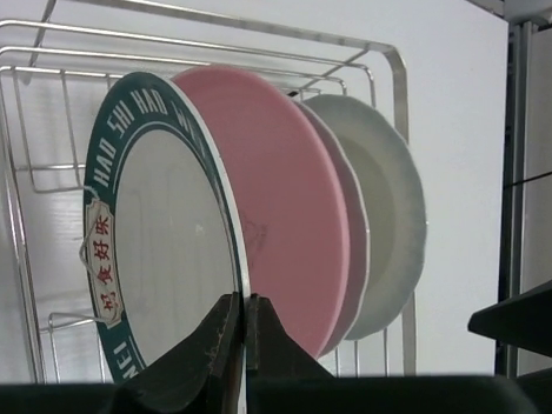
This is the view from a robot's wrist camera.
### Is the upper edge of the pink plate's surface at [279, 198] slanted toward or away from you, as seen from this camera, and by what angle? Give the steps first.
Normal (right, down, forward): (-0.59, 0.02, -0.81)
Result: 0°.

